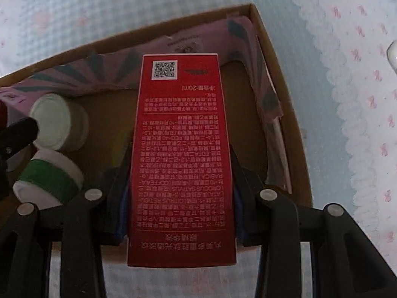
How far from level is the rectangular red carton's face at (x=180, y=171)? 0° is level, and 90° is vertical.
23 degrees
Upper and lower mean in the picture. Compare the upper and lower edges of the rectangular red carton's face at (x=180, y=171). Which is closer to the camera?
The lower edge
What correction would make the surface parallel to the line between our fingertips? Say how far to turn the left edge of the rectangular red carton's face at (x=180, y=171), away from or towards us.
Turn it towards us by 1 degree
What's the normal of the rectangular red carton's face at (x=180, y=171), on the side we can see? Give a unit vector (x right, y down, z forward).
(0.06, -0.30, -0.95)
